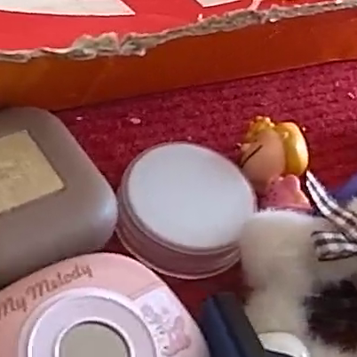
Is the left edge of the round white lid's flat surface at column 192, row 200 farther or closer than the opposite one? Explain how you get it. Normal (right, down, forward): (0.22, -0.63, -0.74)
Result: Closer.
